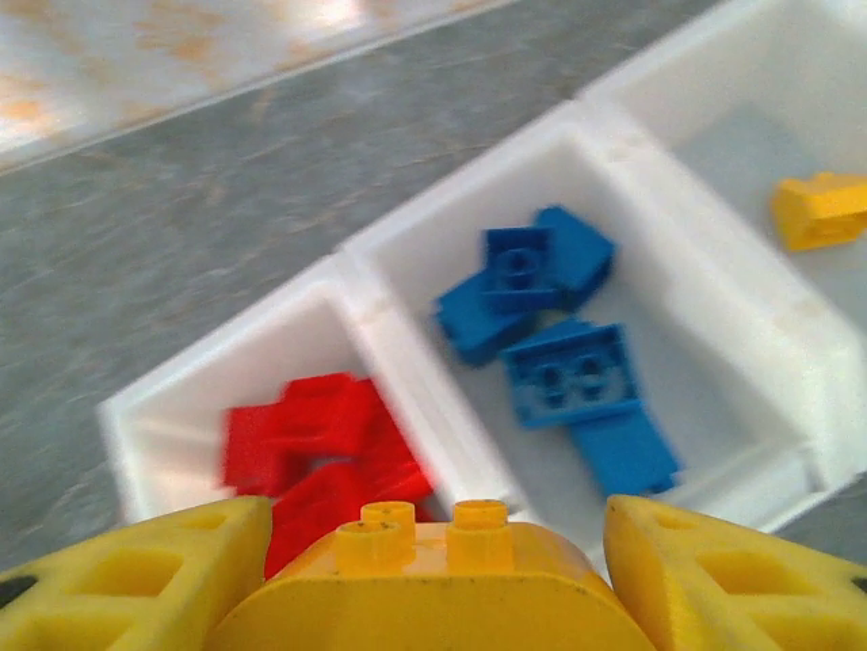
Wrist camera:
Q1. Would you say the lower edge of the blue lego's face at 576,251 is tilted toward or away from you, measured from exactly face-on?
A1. toward me

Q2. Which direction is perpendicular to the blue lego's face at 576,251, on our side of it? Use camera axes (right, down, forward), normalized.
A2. (-0.19, -0.30, -0.93)

